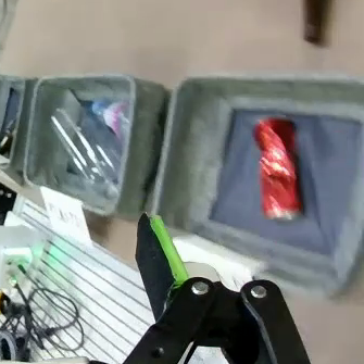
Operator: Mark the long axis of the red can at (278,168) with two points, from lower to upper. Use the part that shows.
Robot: (280,220) and (272,117)
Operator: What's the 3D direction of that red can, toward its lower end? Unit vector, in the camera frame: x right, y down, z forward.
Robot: (0.02, 0.98, -0.21)
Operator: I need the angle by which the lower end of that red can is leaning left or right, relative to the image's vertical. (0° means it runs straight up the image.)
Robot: right by 5°
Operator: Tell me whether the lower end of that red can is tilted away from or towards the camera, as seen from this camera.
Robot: towards the camera
